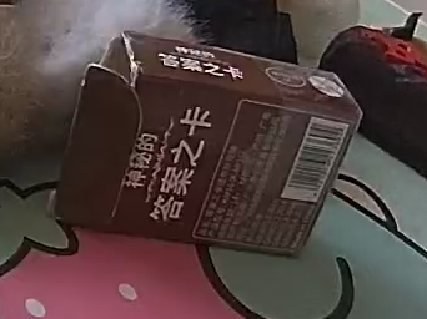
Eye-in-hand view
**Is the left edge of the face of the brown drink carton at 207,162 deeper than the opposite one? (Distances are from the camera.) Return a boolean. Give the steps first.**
Normal (right, down, forward): [0.24, 0.55, -0.80]
Result: False

